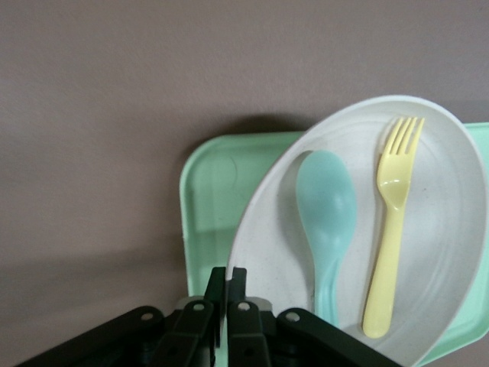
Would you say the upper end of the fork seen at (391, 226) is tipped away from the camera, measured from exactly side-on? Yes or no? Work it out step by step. Ends: upper (402, 117); lower (378, 340)
Axis, lower to upper (right, down, forward): (0.01, -0.98, -0.18)
Result: No.
